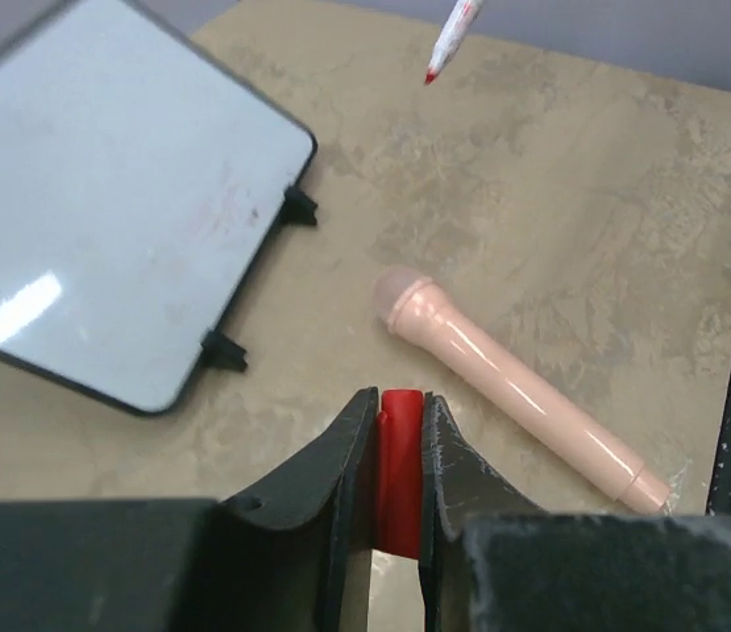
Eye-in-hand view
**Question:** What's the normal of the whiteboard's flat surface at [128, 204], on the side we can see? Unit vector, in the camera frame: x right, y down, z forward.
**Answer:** x=0.49, y=-0.33, z=-0.80

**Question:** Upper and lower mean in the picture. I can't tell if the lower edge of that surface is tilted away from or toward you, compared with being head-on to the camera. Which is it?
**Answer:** Toward.

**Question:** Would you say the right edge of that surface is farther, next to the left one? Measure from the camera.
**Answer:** Yes.

